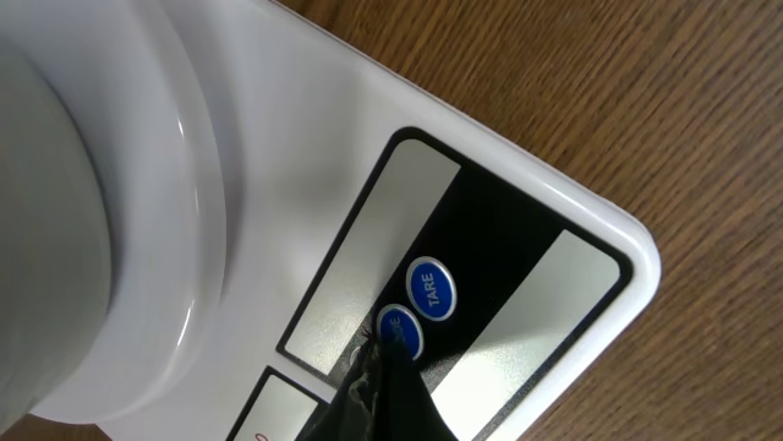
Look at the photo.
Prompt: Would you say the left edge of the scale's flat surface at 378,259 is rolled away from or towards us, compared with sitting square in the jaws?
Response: Away

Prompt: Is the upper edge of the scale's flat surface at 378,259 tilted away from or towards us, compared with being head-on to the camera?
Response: Towards

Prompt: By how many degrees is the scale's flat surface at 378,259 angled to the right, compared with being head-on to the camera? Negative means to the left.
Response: -18

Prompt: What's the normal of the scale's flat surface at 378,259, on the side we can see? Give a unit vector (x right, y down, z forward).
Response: [-0.26, 0.23, -0.94]

